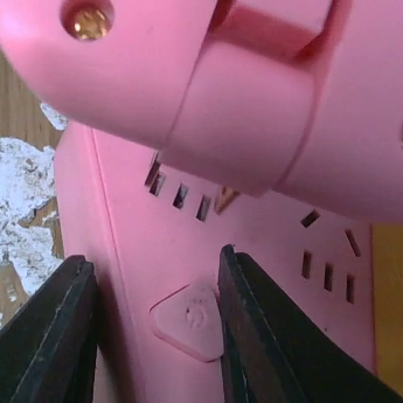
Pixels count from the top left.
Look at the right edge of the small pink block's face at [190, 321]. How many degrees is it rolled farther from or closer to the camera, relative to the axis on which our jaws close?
20 degrees farther
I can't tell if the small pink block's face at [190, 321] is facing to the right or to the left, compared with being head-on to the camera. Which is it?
Right
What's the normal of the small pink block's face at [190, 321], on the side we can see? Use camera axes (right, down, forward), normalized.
x=0.41, y=-0.32, z=-0.86
